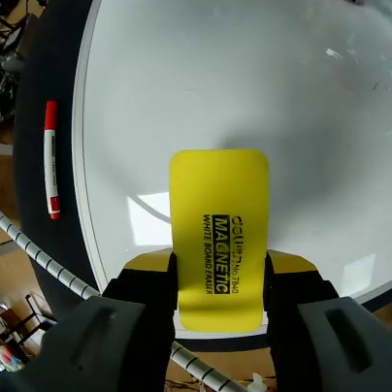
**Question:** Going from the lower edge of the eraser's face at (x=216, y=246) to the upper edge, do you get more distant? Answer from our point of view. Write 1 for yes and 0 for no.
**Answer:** 0

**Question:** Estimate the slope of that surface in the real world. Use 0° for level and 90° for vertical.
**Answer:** 4 degrees

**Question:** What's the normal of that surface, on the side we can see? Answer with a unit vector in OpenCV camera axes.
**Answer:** (-0.09, 0.10, -0.99)

